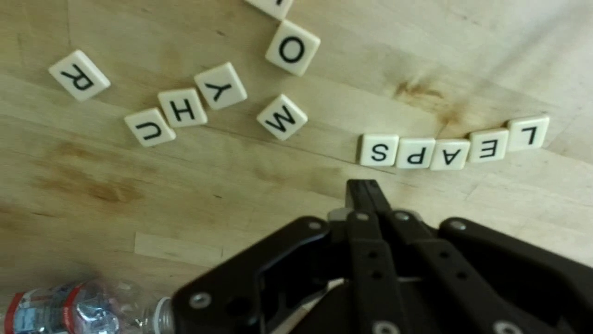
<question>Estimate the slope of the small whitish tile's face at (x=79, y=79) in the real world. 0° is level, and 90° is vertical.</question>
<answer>2 deg</answer>
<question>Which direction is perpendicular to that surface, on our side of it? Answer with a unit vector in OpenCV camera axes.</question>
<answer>x=0.01, y=0.59, z=-0.81</answer>
